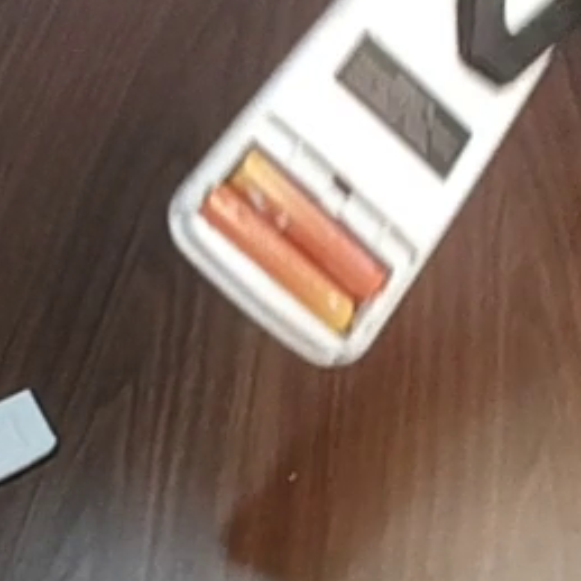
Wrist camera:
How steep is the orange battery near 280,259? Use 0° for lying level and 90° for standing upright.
31 degrees
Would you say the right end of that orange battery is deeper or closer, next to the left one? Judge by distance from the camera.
deeper
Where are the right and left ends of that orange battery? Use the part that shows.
351,323 and 208,196
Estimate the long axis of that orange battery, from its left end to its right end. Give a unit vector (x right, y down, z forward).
x=0.73, y=0.64, z=0.26
